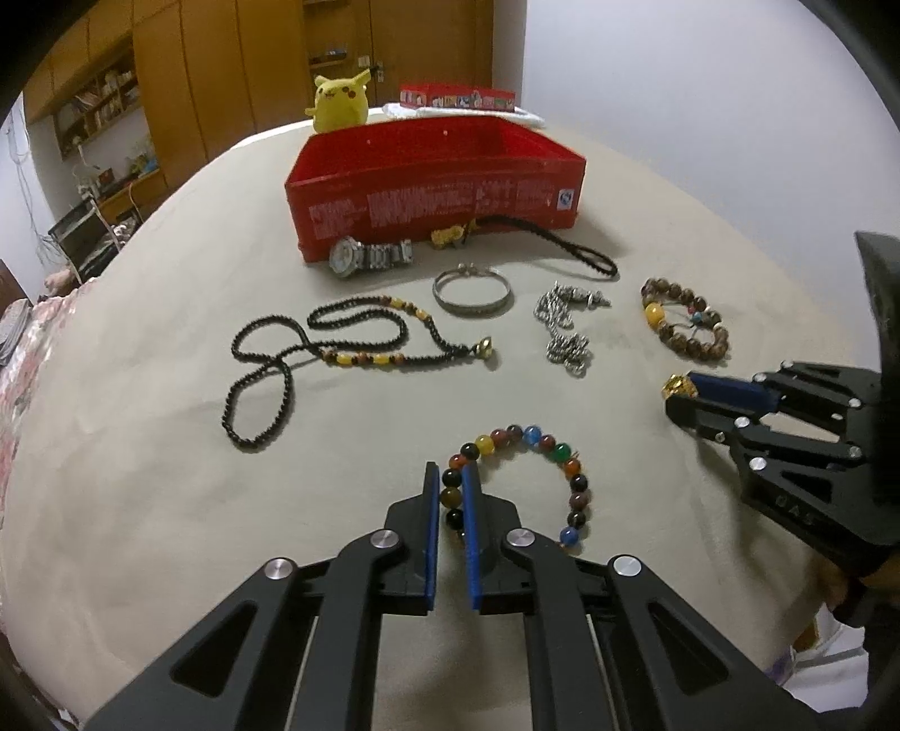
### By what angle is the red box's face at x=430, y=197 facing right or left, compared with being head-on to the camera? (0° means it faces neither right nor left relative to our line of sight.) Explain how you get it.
Normal (right, down, forward): [0.25, 0.72, -0.65]
Result: right by 13°

